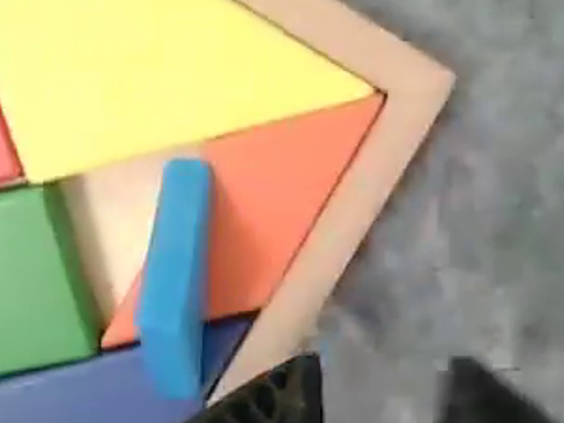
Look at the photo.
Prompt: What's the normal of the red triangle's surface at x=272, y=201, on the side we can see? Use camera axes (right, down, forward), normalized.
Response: [-0.08, 0.22, -0.97]

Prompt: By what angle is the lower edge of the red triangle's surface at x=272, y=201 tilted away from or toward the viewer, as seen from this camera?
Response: 12 degrees away from the viewer

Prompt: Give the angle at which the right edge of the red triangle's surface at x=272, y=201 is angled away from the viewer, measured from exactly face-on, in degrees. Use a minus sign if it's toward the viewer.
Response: -6

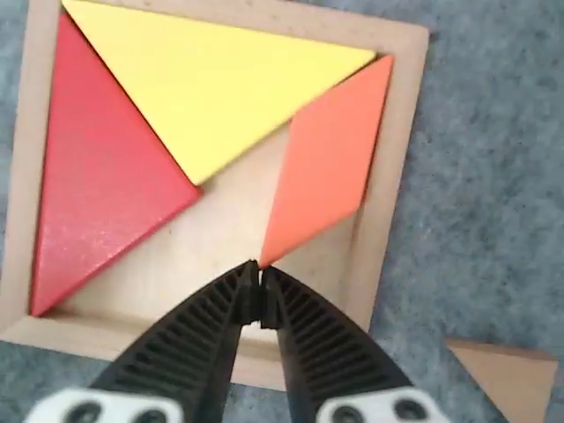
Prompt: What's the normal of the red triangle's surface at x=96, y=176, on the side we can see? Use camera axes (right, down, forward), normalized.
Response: [-0.04, 0.10, -0.99]

